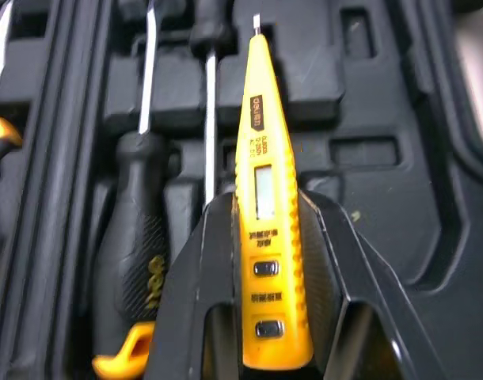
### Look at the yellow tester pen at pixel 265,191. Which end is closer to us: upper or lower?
lower

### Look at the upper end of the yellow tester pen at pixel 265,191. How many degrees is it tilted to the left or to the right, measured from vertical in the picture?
left by 3 degrees

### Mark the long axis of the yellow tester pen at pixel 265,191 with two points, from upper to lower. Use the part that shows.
256,14 and 274,370

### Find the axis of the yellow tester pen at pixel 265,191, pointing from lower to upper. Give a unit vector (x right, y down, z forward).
x=-0.01, y=-0.92, z=0.40

